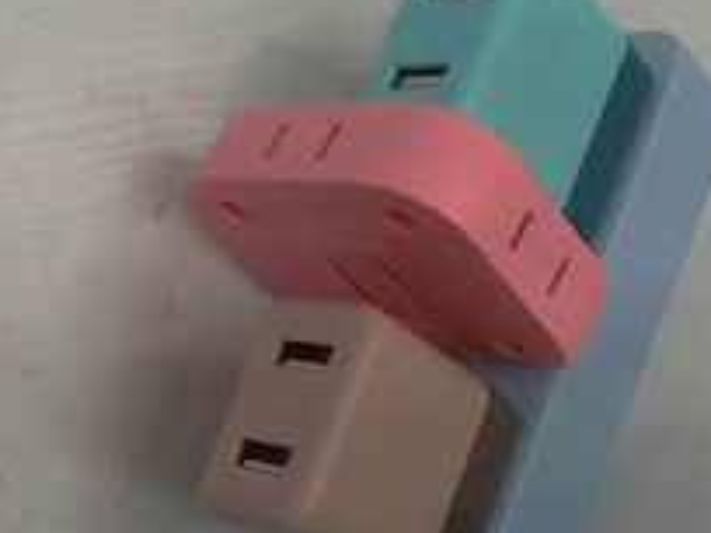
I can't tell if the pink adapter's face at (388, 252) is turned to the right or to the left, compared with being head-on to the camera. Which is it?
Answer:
Left
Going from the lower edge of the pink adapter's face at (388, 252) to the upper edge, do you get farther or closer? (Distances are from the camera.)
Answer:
Closer
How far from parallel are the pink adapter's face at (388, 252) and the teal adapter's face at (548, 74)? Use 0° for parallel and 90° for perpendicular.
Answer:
89°
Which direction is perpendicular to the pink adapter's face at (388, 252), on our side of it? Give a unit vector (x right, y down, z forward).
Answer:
x=-0.45, y=0.80, z=-0.39
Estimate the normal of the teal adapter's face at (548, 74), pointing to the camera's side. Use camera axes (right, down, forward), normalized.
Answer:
x=0.69, y=0.04, z=-0.73
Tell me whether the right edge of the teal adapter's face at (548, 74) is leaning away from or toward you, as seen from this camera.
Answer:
Away
